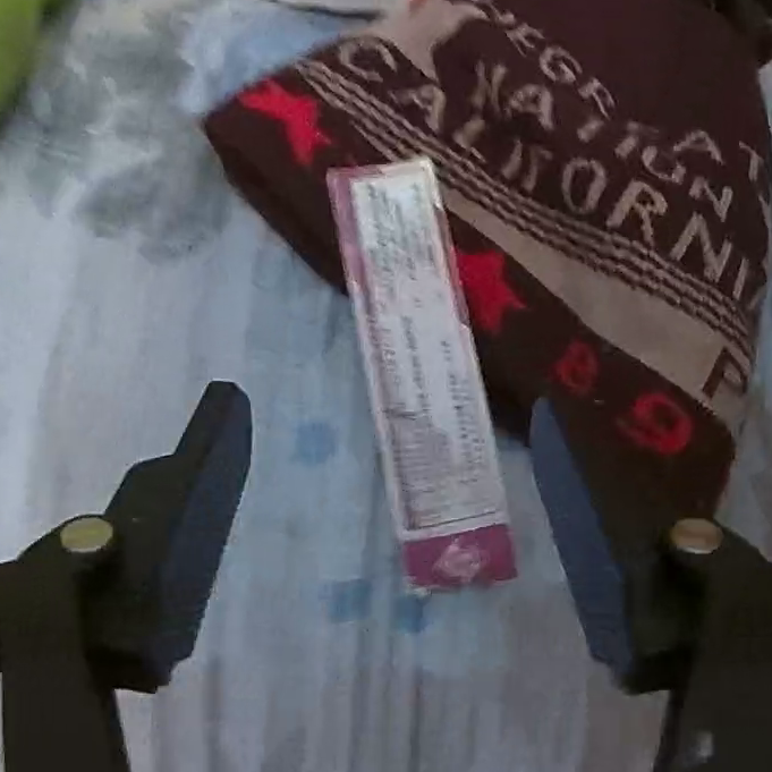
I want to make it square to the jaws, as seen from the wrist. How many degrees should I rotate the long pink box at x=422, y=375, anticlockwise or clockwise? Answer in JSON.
{"turn": "clockwise", "degrees": 13}
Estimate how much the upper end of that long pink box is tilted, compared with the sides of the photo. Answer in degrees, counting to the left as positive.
11
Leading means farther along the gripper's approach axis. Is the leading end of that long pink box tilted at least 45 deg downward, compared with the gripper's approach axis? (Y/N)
N
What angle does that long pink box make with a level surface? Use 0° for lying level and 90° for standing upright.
11 deg
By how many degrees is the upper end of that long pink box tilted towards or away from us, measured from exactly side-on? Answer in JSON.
{"direction": "away", "degrees": 7}
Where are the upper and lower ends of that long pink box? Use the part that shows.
x=379, y=159 and x=465, y=590
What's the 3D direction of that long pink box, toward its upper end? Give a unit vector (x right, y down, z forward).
x=-0.18, y=-0.98, z=0.10
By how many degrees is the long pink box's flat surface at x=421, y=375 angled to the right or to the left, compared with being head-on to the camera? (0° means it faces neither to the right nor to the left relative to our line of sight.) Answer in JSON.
{"direction": "right", "degrees": 3}
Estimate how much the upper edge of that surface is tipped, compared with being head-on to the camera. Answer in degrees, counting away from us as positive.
7
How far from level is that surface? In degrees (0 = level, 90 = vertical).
11 deg
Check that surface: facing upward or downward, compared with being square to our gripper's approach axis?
up
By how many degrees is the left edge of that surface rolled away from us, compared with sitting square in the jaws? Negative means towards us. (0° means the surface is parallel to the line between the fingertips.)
1
